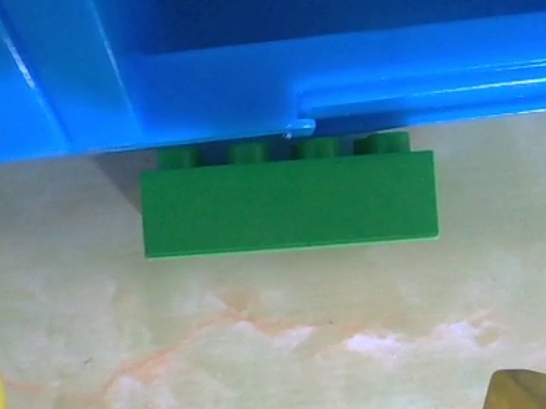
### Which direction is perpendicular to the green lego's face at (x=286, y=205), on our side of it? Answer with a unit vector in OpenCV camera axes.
x=0.06, y=0.06, z=-1.00

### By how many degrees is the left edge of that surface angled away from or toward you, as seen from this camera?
5 degrees toward me.

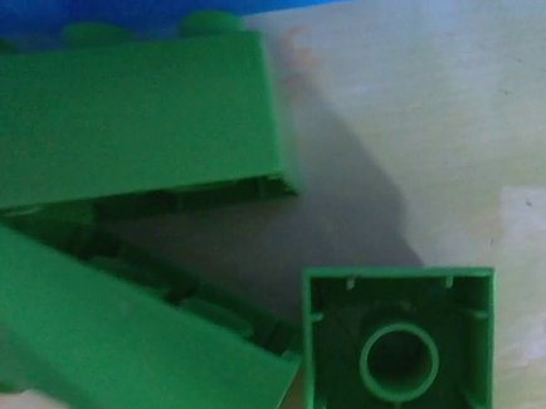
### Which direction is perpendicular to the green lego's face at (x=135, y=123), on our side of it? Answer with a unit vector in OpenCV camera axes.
x=-0.14, y=-0.08, z=-0.99

